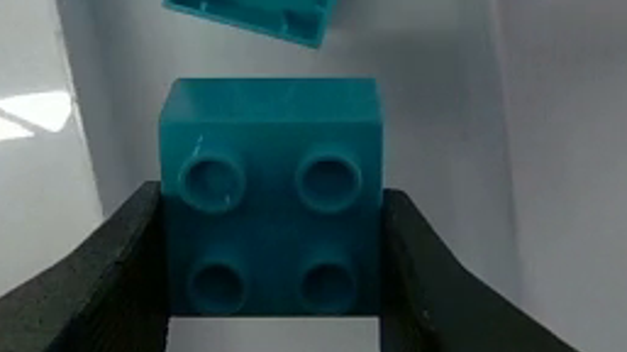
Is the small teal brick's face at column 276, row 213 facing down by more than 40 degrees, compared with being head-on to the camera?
No
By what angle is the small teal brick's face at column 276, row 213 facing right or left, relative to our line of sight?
0 degrees
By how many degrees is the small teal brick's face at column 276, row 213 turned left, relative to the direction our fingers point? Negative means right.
-3
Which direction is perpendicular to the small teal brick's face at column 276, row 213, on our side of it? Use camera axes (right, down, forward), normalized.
[0.04, 0.29, -0.96]
